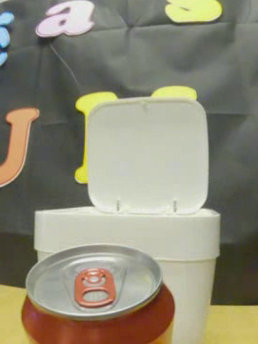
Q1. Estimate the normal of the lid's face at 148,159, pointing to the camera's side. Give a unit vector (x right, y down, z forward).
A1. (-0.26, -0.03, -0.97)

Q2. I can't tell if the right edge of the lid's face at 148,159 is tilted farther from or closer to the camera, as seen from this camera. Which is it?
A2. Closer

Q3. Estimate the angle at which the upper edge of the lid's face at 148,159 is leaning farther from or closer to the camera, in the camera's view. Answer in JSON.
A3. {"direction": "farther", "degrees": 4}

